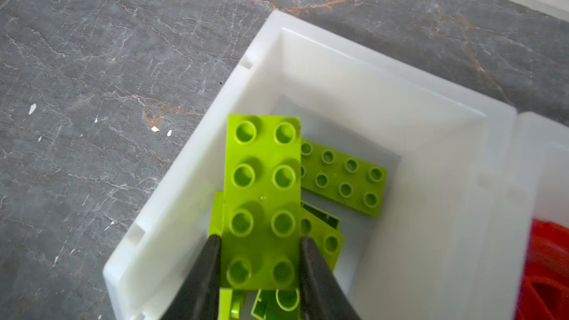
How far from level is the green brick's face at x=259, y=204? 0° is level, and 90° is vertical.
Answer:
10°.
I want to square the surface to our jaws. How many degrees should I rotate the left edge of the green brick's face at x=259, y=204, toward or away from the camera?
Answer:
Turn it 3° away from the camera.
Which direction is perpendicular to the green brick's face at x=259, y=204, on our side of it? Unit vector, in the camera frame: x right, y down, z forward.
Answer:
(0.16, -0.11, -0.98)
